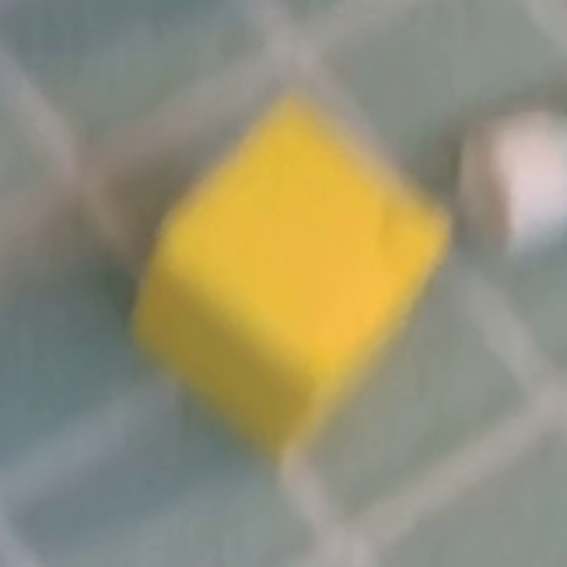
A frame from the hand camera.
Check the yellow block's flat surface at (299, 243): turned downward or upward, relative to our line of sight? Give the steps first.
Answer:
Normal (right, down, forward): (0.16, -0.39, -0.91)
Result: Up
